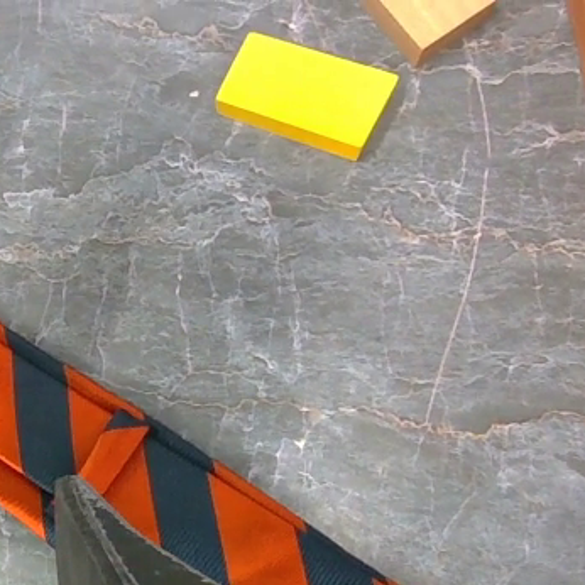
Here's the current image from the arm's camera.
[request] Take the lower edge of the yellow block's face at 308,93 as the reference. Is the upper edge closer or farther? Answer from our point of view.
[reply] Farther
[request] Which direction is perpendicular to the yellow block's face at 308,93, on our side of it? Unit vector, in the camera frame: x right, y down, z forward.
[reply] [0.03, -0.20, -0.98]
